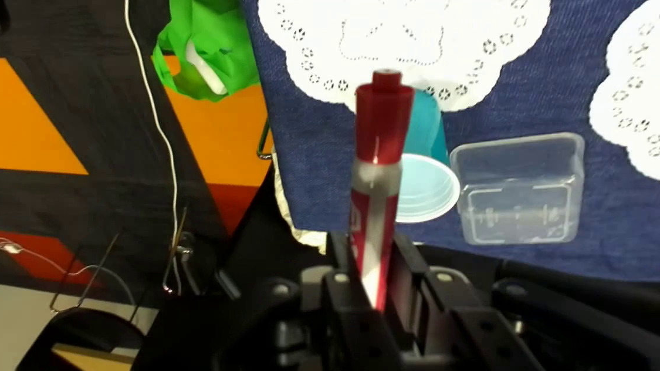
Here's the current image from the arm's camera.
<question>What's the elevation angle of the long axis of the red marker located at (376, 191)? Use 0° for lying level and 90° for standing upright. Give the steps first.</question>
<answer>Ends: lower (370, 308); upper (383, 70)
Axis, upper to lower (right, down, forward): [0.01, 0.88, 0.47]
Up: [-0.17, 0.72, -0.68]
Result: 18 degrees</answer>
